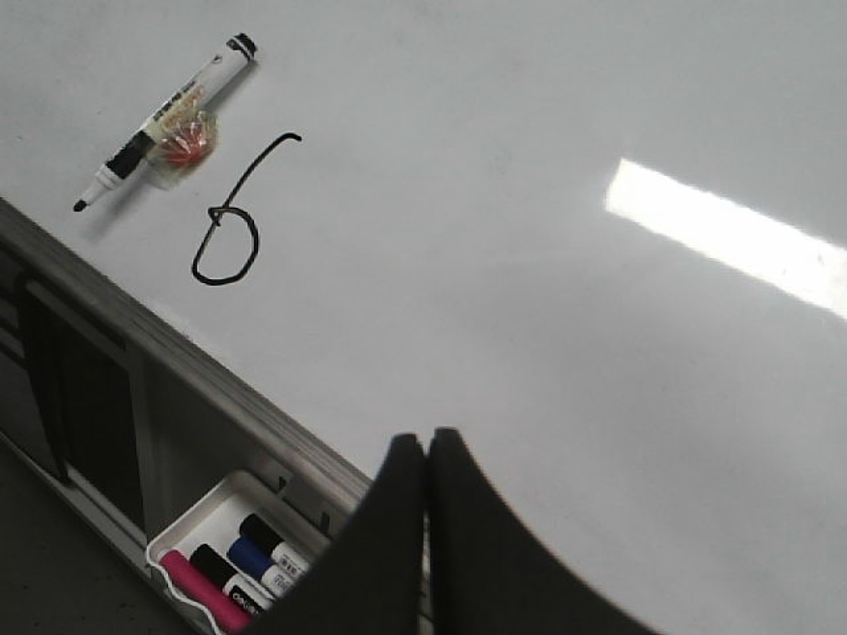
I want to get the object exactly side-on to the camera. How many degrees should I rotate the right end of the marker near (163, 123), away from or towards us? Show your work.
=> Ends: right (250, 39); left (73, 209)
Axis, left to right (right, down, forward): (0.67, -0.74, 0.12)
Result: Turn it 4° towards us
